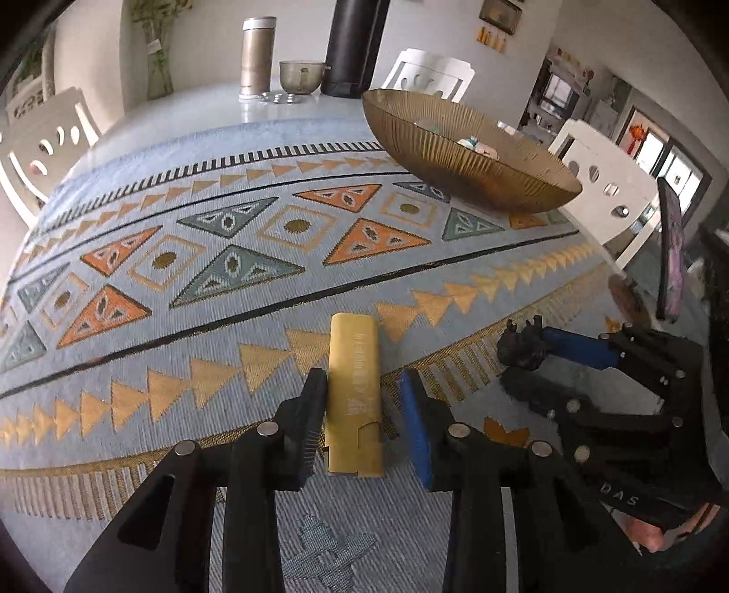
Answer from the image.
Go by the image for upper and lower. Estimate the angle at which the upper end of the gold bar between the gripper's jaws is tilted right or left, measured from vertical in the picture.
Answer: 0°
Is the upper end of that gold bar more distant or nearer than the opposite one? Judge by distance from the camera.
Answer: more distant
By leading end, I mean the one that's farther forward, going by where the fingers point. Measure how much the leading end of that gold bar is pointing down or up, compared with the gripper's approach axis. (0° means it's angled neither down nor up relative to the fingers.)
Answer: up by 41°
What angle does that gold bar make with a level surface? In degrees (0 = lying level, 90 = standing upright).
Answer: 3°
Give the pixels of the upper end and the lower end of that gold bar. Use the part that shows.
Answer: (353,312) and (354,478)
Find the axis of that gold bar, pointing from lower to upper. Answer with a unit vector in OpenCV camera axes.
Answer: x=-0.02, y=-0.82, z=0.58
